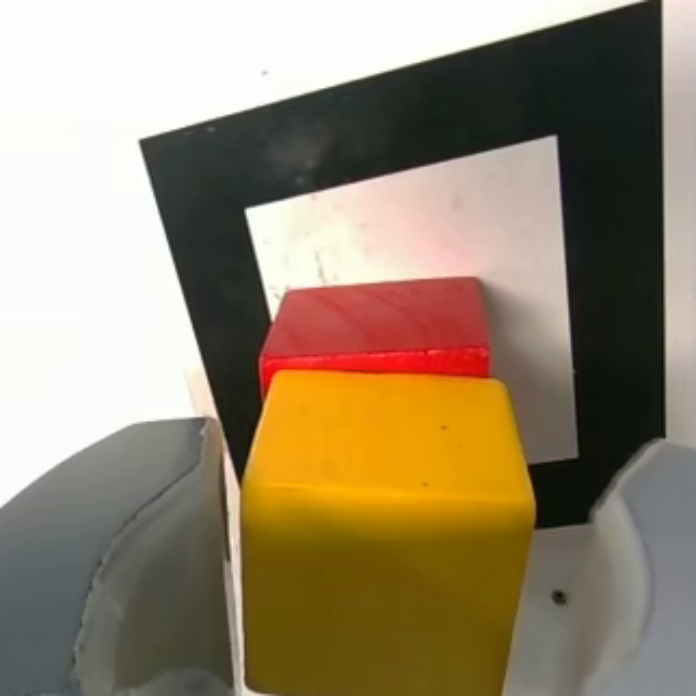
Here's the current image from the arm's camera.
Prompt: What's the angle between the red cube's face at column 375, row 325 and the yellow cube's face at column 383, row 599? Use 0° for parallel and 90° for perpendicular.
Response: 82°

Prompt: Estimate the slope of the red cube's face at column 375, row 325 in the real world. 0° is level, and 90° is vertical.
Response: 89°

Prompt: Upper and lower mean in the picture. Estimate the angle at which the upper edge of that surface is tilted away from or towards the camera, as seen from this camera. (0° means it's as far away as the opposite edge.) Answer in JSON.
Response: {"direction": "away", "degrees": 69}

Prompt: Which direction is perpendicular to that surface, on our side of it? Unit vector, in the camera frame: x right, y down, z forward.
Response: x=-0.06, y=-0.92, z=-0.38

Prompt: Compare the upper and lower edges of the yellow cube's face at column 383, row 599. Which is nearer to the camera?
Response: upper

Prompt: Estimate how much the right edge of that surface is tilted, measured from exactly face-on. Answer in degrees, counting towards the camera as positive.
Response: 2

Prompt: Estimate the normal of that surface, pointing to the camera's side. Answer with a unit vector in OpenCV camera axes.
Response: x=-0.05, y=0.26, z=-0.96

